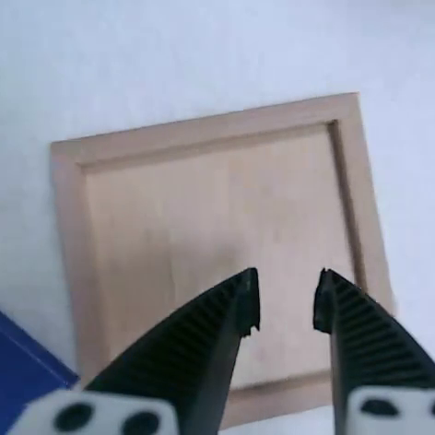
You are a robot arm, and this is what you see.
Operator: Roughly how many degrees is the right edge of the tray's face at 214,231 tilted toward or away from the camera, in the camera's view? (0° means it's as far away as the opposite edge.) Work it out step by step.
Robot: Normal (right, down, forward): x=-0.04, y=0.04, z=-1.00
Result: Toward by 3°.
